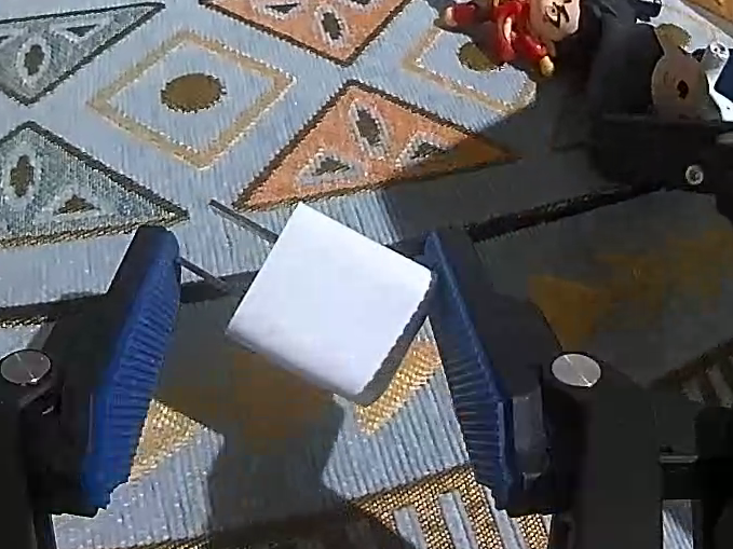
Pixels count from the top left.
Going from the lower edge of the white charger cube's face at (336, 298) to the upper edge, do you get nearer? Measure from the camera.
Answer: no
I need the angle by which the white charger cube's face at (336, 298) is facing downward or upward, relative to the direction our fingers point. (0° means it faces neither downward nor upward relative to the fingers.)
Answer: 44 deg upward
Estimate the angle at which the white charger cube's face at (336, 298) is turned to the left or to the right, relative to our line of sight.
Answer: 5 deg to the right
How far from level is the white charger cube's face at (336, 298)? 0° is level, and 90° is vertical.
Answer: 18 deg
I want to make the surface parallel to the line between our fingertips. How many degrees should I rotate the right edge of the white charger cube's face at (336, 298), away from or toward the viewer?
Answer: turn it 1 deg toward the viewer
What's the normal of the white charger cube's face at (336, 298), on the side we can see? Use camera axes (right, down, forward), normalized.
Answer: x=0.13, y=-0.20, z=-0.97
